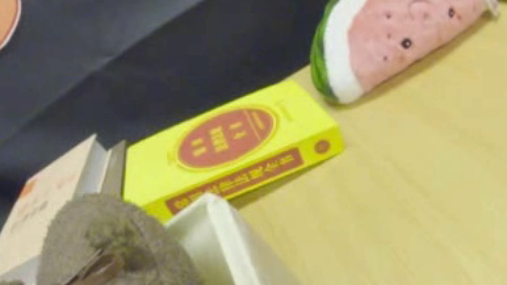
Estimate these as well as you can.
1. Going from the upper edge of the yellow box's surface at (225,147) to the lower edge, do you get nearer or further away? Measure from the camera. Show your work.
Normal (right, down, forward): x=-0.33, y=-0.76, z=-0.56
Result: Nearer
